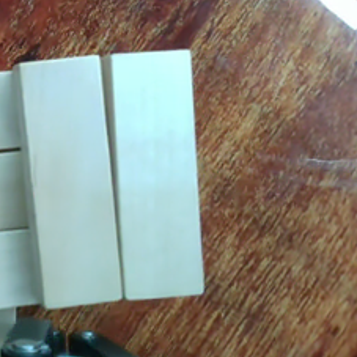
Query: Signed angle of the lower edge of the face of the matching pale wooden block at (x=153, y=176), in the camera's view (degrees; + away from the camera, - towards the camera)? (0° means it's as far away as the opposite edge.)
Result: 5
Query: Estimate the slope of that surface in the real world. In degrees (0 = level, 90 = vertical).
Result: 2 degrees
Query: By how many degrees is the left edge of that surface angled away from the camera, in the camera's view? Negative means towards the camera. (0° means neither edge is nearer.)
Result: -19
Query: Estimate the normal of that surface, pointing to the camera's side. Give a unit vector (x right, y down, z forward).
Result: x=0.35, y=0.08, z=-0.93
